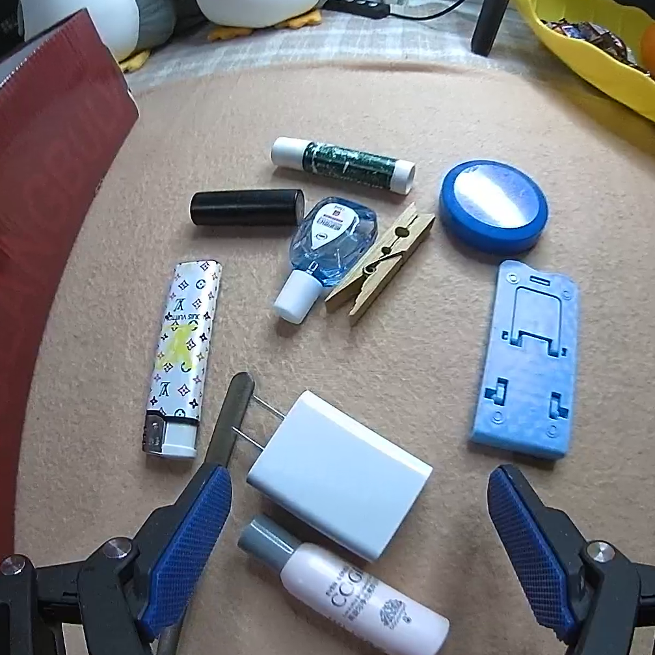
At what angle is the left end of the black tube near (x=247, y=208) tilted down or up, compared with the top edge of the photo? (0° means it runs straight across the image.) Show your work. Ends: left (x=189, y=210); right (x=305, y=208)
Result: Down by 1 degree
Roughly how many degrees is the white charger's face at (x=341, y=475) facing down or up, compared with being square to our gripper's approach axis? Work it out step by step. Normal (right, down, forward): [-0.11, -0.41, -0.91]
Fingers: [0.07, -0.18, 0.98]
Result: Up by 34 degrees
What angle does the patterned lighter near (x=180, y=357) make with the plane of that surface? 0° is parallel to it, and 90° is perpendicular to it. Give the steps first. Ends: lower (x=166, y=459); upper (x=201, y=257)
Axis, upper to lower (right, down, forward): [-0.06, 0.91, -0.41]
Other normal: [-0.11, -0.41, -0.91]
Result: 0 degrees
